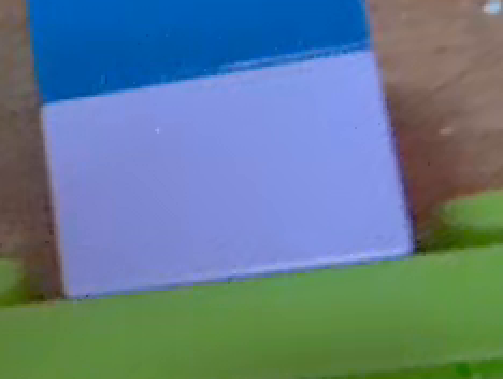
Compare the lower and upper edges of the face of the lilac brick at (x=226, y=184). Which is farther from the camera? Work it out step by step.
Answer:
Normal (right, down, forward): [0.03, -0.23, -0.97]
Result: upper
